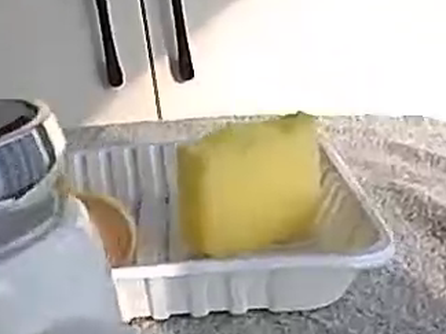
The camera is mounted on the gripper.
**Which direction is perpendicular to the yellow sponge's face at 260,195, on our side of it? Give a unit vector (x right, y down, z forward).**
[0.45, 0.21, -0.87]

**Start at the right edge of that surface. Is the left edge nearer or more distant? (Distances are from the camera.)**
nearer

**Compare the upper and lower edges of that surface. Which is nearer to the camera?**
upper

